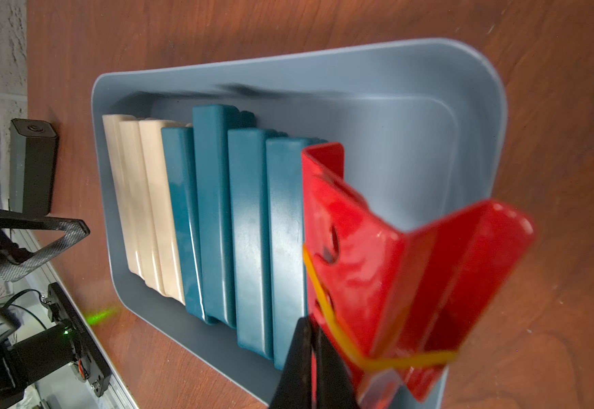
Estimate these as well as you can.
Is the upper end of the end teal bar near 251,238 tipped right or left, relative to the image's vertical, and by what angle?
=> left by 2°
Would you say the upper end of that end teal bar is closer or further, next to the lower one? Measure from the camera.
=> closer
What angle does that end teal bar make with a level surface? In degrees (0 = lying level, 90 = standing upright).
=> 0°
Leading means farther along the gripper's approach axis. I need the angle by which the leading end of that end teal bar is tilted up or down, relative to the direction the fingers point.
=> up by 75°
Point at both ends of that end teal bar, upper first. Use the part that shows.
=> 247,127 and 255,361
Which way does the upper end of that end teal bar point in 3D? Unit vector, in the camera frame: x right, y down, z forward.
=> (0.01, -0.98, -0.21)
